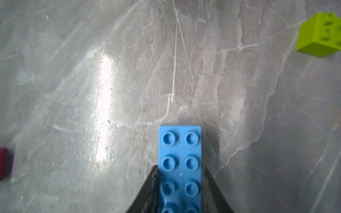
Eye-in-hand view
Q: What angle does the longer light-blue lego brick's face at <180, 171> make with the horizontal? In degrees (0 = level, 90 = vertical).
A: 4°
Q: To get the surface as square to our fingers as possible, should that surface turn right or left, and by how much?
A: turn it 1° right
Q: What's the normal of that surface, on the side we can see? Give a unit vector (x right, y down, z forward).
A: x=-0.07, y=-0.07, z=-1.00
